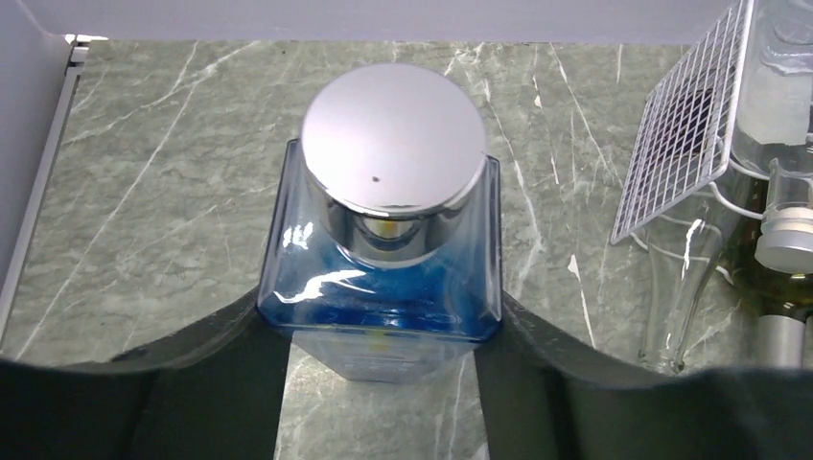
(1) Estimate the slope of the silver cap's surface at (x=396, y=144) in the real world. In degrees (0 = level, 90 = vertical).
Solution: 4°
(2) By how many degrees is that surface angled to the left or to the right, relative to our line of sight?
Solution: 1° to the left
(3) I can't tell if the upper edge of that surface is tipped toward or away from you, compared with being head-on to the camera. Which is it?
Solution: away from me
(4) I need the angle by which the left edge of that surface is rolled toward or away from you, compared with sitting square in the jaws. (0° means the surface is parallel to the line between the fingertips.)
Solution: 0°
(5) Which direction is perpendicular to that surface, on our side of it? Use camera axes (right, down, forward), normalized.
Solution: (0.01, -0.35, -0.94)
